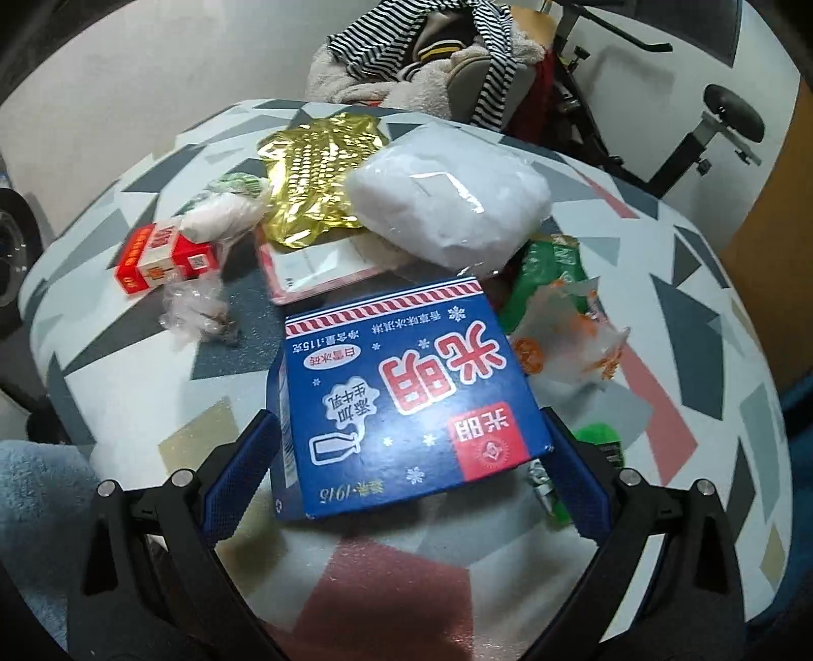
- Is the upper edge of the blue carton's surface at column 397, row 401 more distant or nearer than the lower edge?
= More distant
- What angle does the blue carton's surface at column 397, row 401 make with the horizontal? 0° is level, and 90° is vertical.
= 7°
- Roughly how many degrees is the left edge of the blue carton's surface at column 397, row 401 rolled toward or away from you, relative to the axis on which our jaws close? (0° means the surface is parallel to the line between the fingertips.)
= Away by 2°
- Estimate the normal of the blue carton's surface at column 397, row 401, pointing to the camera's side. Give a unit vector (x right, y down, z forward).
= x=-0.04, y=-0.54, z=-0.84
